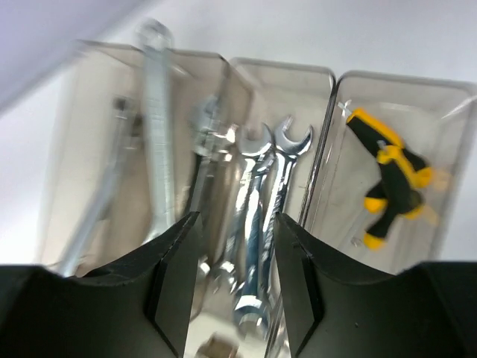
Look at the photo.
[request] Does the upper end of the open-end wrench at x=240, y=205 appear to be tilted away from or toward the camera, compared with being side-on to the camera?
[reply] Toward.
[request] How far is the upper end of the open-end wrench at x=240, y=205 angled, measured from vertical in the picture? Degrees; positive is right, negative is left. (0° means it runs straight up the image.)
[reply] 13
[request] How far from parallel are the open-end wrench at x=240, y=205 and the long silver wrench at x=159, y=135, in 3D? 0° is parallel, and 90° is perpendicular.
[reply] 16 deg.
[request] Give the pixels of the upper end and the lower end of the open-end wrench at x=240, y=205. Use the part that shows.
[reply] x=258, y=123 and x=221, y=291
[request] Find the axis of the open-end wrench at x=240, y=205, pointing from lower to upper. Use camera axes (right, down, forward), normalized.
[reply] [0.22, -0.97, -0.08]
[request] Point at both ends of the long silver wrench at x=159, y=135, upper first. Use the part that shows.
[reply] x=154, y=19 and x=164, y=241
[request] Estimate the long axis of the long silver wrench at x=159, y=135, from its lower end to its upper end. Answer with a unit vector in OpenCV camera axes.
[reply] [0.03, -0.95, -0.30]
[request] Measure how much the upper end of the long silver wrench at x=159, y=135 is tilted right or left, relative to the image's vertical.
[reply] 2 deg left.
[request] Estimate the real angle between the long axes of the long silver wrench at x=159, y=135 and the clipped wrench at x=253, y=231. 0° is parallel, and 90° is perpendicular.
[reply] 20 deg.
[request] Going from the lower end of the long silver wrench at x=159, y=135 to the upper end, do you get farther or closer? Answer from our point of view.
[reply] Closer.
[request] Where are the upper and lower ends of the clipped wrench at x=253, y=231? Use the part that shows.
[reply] x=259, y=135 and x=247, y=338
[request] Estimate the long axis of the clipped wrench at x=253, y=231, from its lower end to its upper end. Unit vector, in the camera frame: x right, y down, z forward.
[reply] [0.06, -1.00, 0.04]
